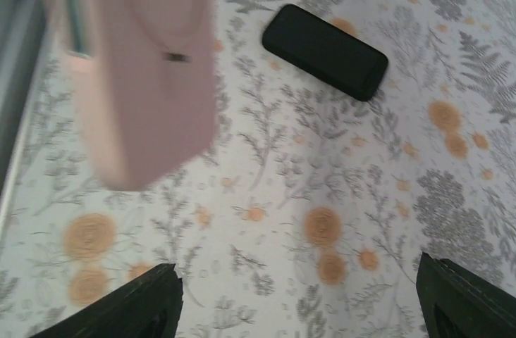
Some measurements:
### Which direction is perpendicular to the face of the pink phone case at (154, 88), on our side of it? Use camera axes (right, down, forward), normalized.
x=0.94, y=0.12, z=-0.31

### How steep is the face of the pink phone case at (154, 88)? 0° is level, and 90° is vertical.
71 degrees

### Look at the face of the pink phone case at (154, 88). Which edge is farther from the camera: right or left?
right

